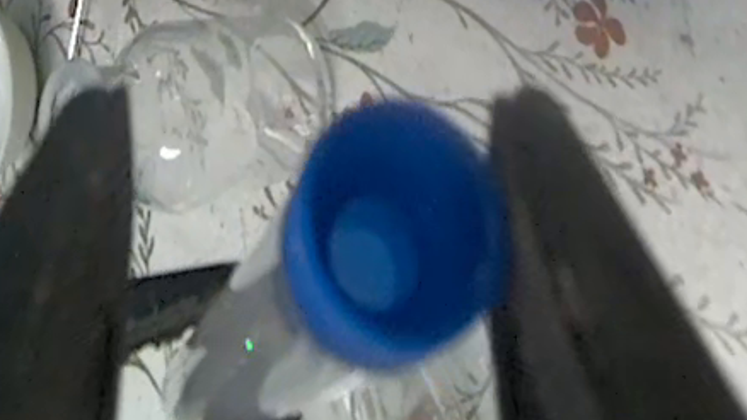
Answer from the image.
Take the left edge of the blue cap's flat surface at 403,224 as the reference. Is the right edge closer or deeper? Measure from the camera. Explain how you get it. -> Normal (right, down, forward): x=-0.23, y=0.03, z=-0.97
Result: closer
